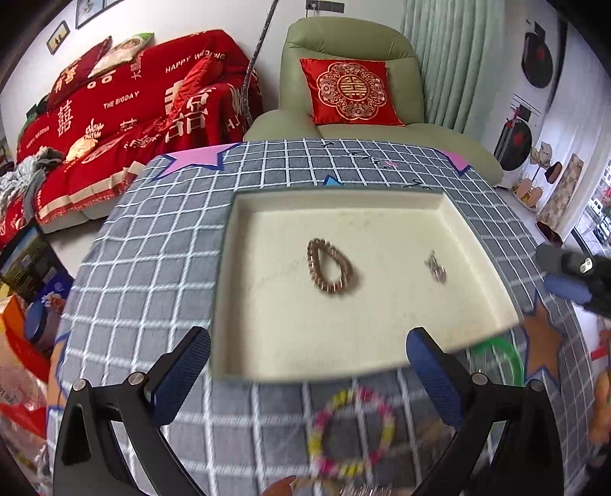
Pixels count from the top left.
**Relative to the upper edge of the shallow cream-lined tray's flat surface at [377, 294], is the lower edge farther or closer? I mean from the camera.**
Closer.

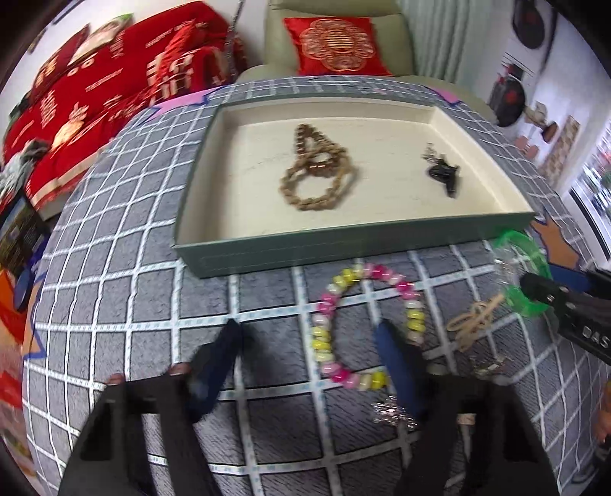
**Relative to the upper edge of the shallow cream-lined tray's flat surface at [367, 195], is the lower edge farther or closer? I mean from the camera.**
Closer.

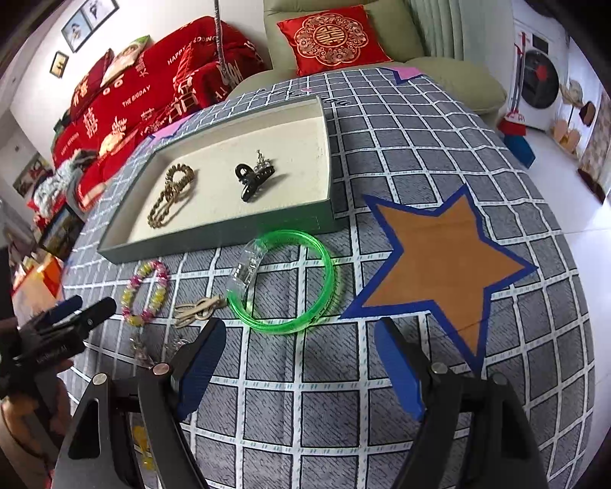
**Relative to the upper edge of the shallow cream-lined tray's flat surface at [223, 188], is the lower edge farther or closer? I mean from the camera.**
Closer.

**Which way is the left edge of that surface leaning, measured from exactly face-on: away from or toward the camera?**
Away from the camera.

